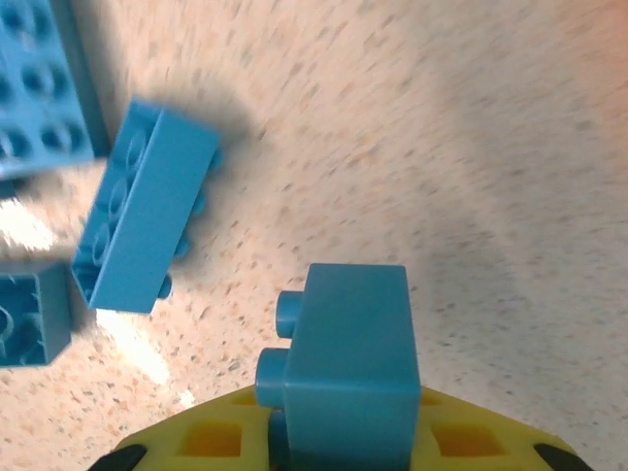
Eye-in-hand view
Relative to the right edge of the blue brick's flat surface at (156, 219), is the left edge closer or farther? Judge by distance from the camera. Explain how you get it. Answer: Normal (right, down, forward): x=0.58, y=0.33, z=-0.74
Result: closer
